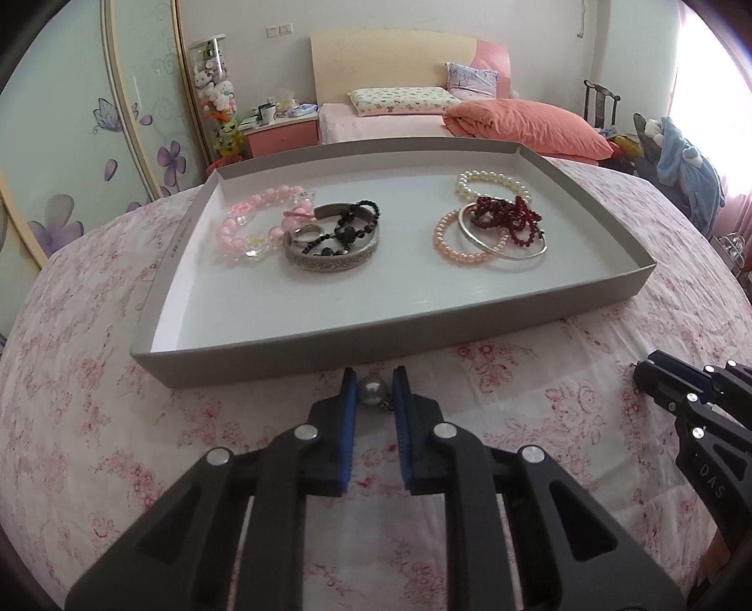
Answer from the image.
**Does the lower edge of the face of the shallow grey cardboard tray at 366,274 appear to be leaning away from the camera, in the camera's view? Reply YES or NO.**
NO

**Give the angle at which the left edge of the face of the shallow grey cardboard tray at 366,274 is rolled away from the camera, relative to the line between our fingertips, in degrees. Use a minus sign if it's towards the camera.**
2

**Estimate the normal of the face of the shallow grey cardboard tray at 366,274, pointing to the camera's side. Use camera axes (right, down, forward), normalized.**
(-0.02, -0.61, -0.79)

